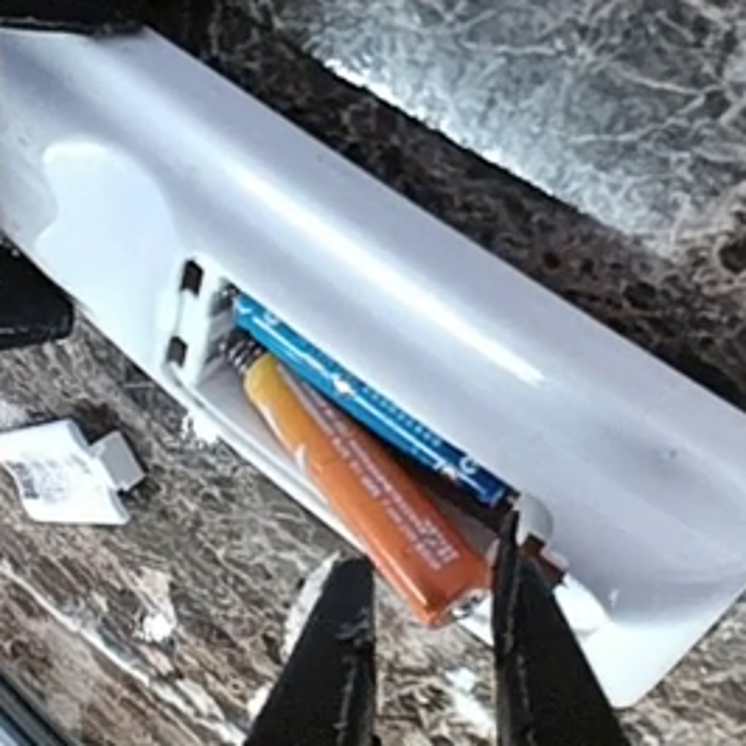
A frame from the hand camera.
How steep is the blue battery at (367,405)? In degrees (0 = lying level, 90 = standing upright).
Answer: 4 deg.
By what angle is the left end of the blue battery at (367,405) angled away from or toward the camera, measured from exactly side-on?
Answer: 20 deg away.
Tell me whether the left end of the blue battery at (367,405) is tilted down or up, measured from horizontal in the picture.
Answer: Up.
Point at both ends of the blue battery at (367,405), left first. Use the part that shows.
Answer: (232,304) and (505,502)
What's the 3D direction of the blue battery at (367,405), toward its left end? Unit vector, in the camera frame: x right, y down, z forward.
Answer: [-0.76, -0.55, 0.35]
